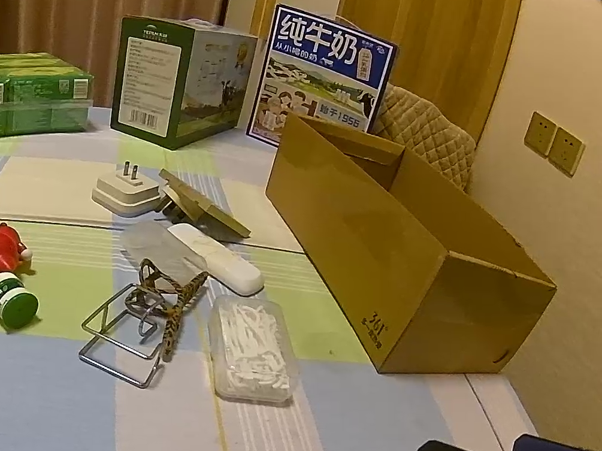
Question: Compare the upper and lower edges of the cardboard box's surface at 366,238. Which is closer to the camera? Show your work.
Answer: Normal (right, down, forward): x=-0.87, y=-0.09, z=-0.48
Result: the lower edge

